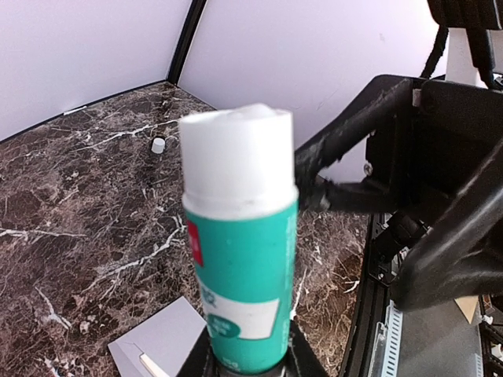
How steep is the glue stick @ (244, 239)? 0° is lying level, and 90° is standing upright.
56 deg
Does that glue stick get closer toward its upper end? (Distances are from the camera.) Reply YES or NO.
YES
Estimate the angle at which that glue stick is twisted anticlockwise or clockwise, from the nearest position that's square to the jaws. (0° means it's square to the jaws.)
3 deg anticlockwise
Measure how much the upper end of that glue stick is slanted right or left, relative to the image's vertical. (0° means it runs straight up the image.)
5 deg left
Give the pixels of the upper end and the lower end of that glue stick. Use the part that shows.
(233, 105) and (256, 373)
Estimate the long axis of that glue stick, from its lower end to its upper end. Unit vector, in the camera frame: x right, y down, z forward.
[-0.06, -0.94, -0.34]
